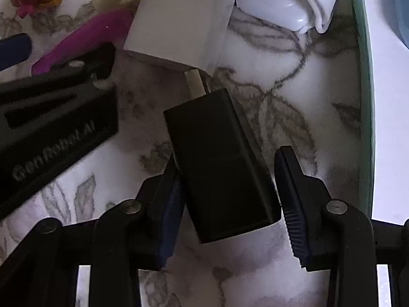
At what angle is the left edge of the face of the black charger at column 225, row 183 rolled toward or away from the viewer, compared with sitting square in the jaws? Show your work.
Normal (right, down, forward): (-0.12, -0.13, -0.98)
Line between the fingertips: (1.00, 0.01, -0.08)
Result: Away by 2 degrees

